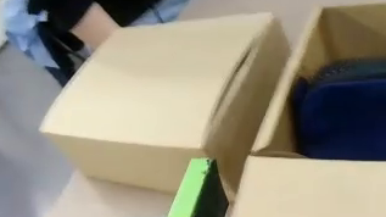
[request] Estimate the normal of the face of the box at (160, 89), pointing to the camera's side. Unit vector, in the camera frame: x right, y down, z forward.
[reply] [-0.45, -0.66, -0.60]
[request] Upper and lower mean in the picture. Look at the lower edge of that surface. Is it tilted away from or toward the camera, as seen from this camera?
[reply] toward the camera
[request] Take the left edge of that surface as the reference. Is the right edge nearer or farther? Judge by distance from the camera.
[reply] nearer
